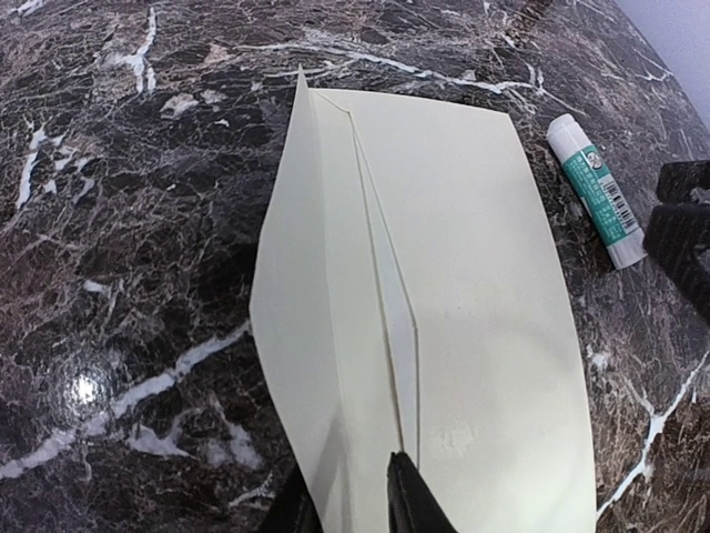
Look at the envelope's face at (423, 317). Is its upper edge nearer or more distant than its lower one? More distant.
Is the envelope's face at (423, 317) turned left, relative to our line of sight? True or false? False.
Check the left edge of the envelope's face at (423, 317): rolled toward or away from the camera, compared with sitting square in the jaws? Toward.
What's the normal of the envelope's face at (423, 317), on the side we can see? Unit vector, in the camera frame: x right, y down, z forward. x=0.26, y=-0.32, z=-0.91
